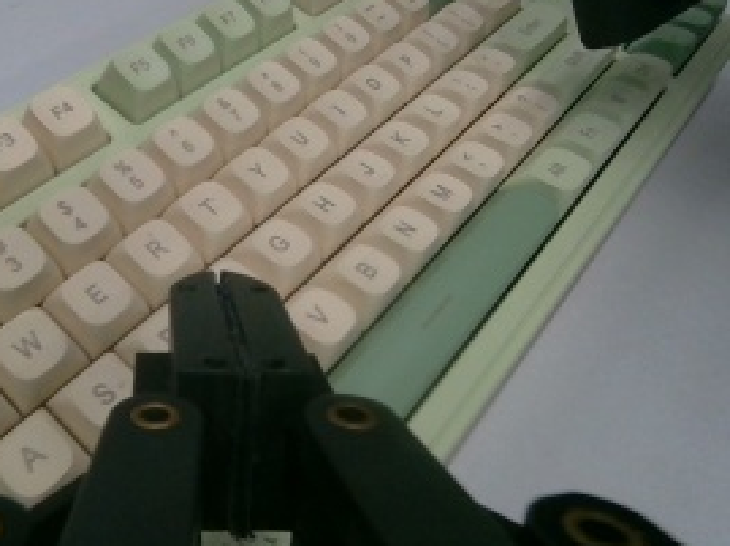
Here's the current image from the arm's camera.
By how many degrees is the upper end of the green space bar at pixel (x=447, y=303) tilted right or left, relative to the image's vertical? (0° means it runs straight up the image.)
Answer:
Right by 39°
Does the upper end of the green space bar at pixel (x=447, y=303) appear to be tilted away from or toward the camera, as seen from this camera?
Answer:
Away
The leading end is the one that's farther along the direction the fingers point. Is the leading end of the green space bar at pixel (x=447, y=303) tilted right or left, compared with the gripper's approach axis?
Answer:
Right
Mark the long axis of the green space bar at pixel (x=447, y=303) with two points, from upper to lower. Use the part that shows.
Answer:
(x=542, y=184) and (x=361, y=409)
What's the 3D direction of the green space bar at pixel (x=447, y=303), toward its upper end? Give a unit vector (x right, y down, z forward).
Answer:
(0.50, -0.56, 0.66)
